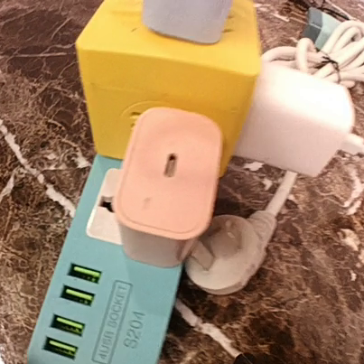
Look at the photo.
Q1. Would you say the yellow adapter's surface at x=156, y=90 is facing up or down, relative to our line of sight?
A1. Down.

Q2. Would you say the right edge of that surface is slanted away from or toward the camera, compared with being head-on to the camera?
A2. Toward the camera.

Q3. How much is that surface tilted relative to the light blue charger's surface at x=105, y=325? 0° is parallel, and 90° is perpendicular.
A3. 87 degrees.

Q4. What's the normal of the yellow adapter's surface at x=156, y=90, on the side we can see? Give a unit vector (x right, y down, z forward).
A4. (-0.19, 0.80, -0.56)

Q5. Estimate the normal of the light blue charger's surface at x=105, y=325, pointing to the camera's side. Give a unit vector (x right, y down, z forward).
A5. (0.13, -0.50, -0.86)

